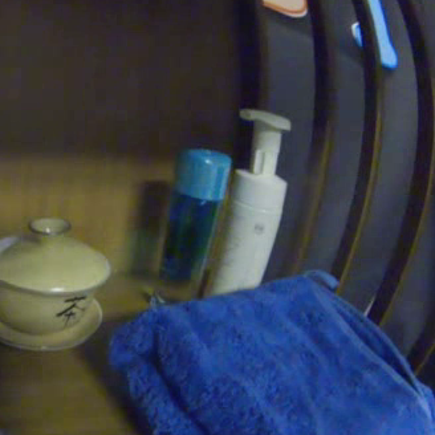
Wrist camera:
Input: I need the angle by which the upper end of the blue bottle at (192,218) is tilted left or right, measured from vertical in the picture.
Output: Right by 14 deg.
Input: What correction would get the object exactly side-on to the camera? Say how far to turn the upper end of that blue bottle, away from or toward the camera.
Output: Turn it away from the camera by 19 deg.
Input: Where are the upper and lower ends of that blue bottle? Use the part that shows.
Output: (206,149) and (173,286)
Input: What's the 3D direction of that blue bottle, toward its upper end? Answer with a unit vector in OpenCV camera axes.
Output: (0.25, -0.92, -0.30)
